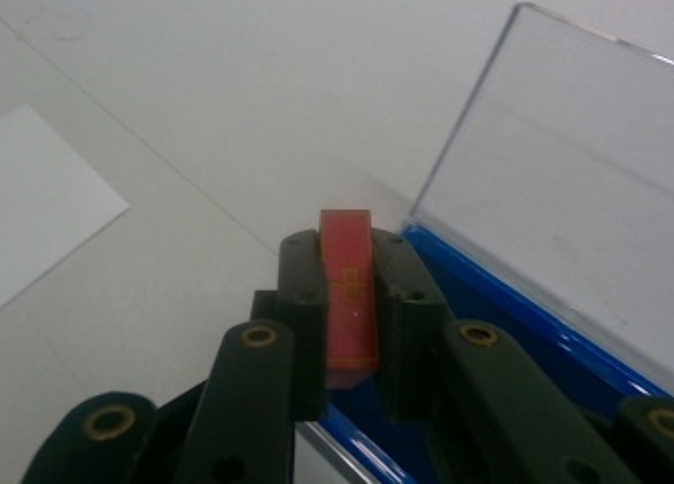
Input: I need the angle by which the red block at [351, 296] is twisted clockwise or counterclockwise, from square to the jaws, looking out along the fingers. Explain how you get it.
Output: Ends: upper [344, 209]; lower [357, 388]
Axis, lower to upper (right, down, forward): x=-0.05, y=-0.91, z=0.41
Fingers: x=-0.08, y=-0.31, z=0.95
Result: 2° counterclockwise
